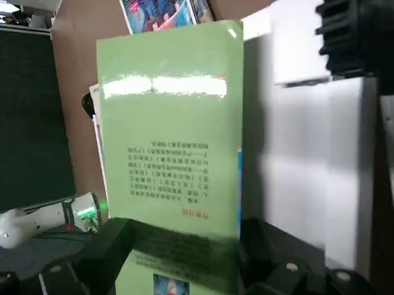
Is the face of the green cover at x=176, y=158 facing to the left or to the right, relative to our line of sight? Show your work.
Normal (right, down, forward): [-0.38, 0.12, -0.92]
Result: To the left
